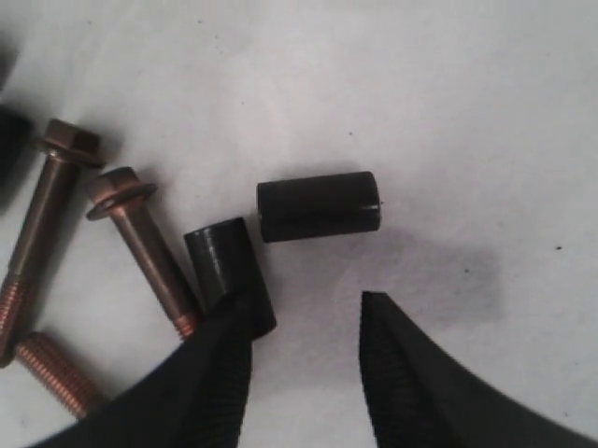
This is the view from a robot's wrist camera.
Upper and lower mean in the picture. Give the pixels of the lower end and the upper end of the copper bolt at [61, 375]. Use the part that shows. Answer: [96, 412] and [26, 337]
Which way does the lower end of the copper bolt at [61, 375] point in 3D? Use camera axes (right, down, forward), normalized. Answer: x=0.73, y=0.67, z=-0.11
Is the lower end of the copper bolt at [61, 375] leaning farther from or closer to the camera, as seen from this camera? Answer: Closer to the camera
